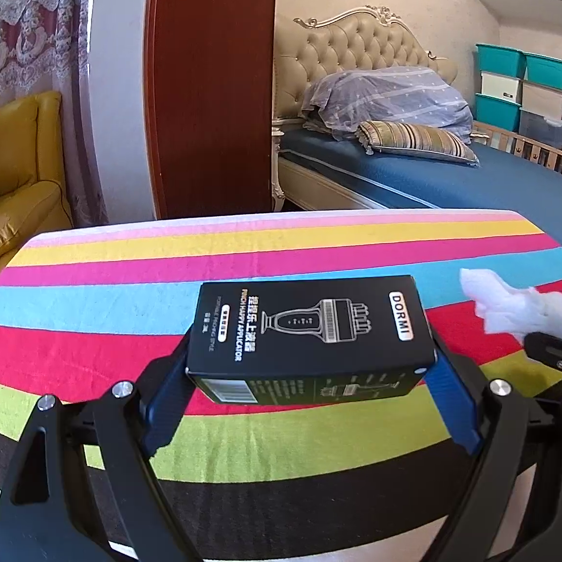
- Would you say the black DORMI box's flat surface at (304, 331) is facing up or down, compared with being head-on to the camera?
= up
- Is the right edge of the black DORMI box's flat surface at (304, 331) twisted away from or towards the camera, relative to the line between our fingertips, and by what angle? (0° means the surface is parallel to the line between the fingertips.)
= 0°
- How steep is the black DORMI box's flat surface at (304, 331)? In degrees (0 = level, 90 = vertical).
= 17°
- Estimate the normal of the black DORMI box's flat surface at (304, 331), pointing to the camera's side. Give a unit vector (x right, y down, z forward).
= [-0.07, -0.58, -0.81]
